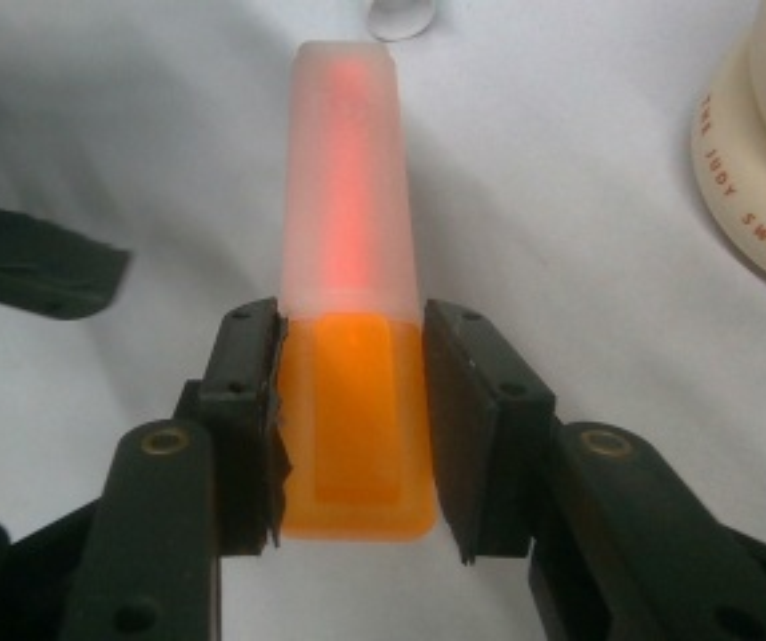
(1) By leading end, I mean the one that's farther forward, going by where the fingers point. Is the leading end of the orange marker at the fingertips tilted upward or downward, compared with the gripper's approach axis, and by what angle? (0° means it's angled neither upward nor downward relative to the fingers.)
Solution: 43 degrees up
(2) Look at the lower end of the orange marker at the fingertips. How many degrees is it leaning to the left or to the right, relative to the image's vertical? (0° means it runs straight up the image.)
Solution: 3 degrees right
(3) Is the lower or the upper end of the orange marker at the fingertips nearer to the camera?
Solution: lower
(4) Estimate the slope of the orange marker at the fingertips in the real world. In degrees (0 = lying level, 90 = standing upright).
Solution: 9 degrees
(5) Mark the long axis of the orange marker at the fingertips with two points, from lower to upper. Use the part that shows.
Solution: (366,539) and (342,40)
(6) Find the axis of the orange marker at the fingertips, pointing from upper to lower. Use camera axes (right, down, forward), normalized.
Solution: x=0.06, y=0.87, z=-0.48
